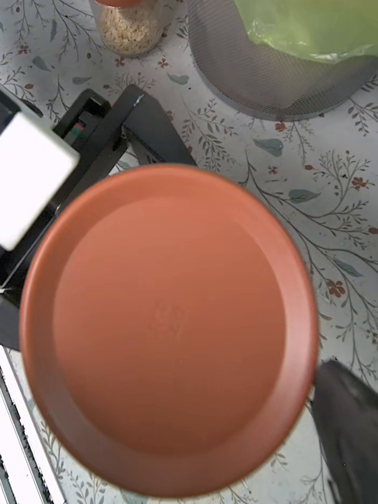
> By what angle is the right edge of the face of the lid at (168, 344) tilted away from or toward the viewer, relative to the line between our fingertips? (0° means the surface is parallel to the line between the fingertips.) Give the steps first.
Normal (right, down, forward): [0.09, 0.04, -1.00]
Line between the fingertips: [0.99, 0.00, 0.13]
Result: Toward the viewer by 3 degrees
